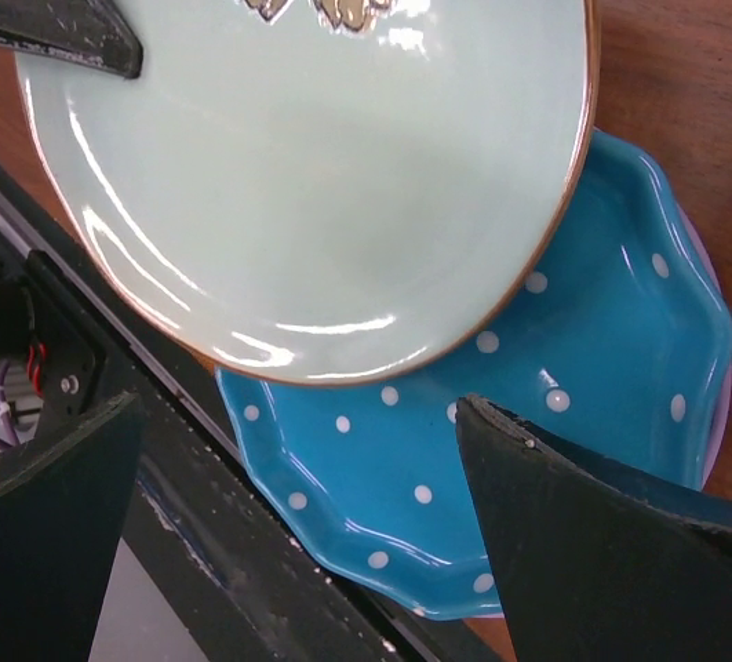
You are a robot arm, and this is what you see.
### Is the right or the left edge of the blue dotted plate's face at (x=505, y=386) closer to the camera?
Right

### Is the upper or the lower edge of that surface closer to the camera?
Upper

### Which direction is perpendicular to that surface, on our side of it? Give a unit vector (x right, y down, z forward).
(-0.53, 0.07, -0.84)

